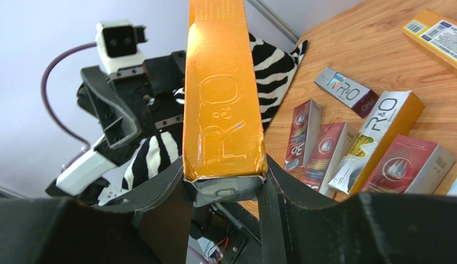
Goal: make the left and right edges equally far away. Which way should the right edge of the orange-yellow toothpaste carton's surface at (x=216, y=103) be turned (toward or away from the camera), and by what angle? Turn it away from the camera by 6 deg.
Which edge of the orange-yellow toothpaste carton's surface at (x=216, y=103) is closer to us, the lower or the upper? The lower edge.
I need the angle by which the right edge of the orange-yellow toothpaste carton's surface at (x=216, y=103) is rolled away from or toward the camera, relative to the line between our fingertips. Toward the camera by 2 deg.
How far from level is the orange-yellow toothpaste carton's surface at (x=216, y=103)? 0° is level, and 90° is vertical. 56 deg.
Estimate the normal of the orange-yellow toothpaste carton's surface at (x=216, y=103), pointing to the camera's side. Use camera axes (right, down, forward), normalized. [-0.04, -0.45, -0.89]
